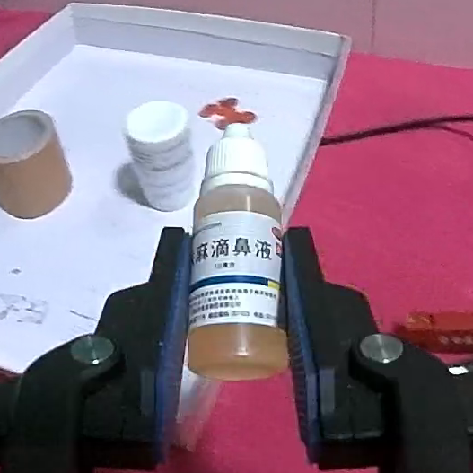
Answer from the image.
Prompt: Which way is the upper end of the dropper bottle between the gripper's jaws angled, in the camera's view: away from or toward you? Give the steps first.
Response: Ends: upper (x=235, y=124); lower (x=234, y=380)
Axis, lower to upper (right, down, forward): [0.00, -0.79, 0.61]
Result: Away from me

